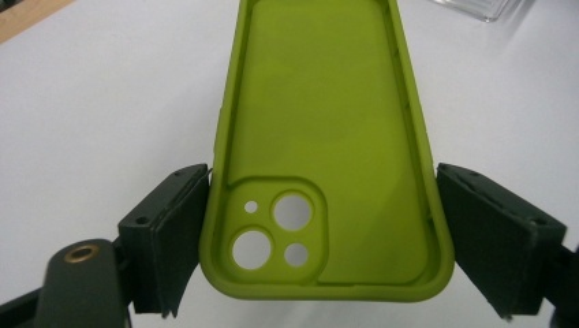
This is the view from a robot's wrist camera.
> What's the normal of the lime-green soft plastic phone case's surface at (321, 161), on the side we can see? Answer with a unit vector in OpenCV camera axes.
x=-0.03, y=-0.47, z=-0.88
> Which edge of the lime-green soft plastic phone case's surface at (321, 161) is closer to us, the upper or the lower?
Lower
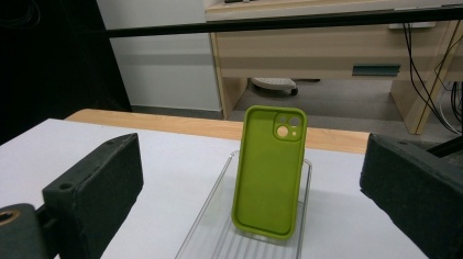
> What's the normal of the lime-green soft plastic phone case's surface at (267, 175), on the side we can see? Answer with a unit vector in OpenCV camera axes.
x=-0.31, y=-0.11, z=-0.95
